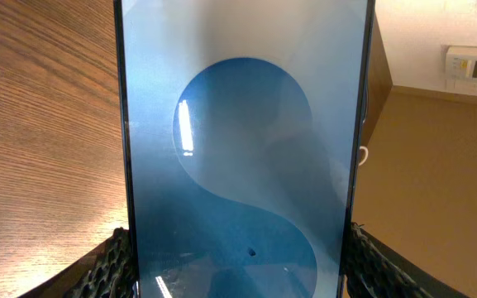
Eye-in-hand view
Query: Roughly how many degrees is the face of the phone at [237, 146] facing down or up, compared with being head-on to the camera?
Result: Down by 10°.
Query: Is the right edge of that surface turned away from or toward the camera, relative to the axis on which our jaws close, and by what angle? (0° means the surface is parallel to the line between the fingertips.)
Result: Away by 6°.
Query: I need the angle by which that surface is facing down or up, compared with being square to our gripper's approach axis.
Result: Up by 15°.
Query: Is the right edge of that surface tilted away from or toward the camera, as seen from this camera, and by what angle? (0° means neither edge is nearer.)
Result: Away by 5°.
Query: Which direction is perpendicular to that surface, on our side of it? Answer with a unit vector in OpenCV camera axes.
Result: x=0.09, y=0.18, z=-0.98
